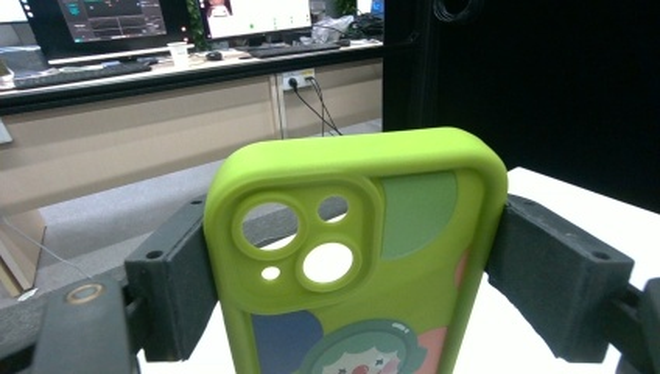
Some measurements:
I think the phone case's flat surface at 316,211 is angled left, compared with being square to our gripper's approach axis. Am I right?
no
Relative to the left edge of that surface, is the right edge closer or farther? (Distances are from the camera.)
farther
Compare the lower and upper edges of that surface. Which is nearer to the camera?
the upper edge
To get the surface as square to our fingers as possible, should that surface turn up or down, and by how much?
turn it 5 degrees up
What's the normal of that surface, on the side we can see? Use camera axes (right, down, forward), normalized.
x=0.18, y=0.40, z=-0.90
